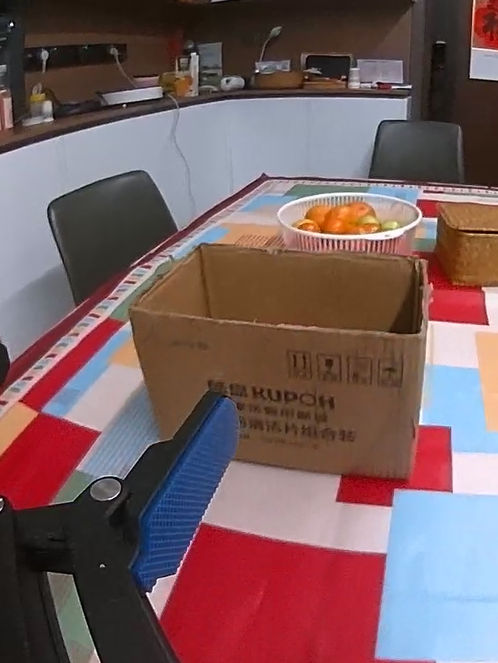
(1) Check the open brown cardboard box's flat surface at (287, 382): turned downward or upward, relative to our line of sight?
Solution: downward
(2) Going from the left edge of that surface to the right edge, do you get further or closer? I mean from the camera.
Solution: closer
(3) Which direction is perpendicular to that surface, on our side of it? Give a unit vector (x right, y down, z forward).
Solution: [-0.34, 0.53, -0.78]
